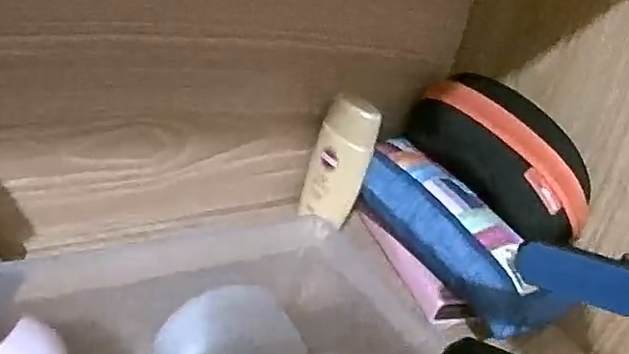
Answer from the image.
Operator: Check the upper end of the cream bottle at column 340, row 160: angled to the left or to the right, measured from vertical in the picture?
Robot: Right.
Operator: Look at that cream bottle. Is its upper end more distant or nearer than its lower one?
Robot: Nearer.
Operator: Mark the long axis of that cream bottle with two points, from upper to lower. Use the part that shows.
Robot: column 359, row 97 and column 319, row 222
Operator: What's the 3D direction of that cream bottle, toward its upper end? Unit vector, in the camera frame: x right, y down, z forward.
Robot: [0.28, -0.86, -0.43]
